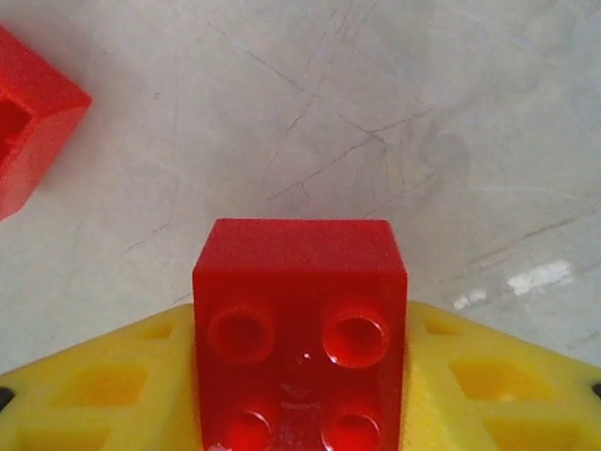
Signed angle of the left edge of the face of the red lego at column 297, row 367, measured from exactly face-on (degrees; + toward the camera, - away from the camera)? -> -2
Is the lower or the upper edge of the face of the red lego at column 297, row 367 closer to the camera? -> upper
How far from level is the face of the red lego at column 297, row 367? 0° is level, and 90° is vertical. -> 7 degrees
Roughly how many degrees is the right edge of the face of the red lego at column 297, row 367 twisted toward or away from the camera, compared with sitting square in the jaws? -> toward by 1 degree
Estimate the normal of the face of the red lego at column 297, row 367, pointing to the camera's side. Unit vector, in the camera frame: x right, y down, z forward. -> (-0.02, 0.28, -0.96)
